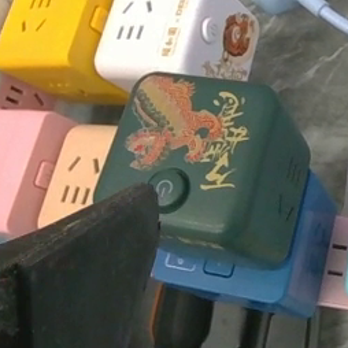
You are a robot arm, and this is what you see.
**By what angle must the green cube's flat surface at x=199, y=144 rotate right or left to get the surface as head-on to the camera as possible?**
turn it 23 deg right

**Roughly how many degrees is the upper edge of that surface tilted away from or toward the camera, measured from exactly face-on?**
18 deg away

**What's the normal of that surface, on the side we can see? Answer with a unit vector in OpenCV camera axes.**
(-0.40, -0.25, -0.88)

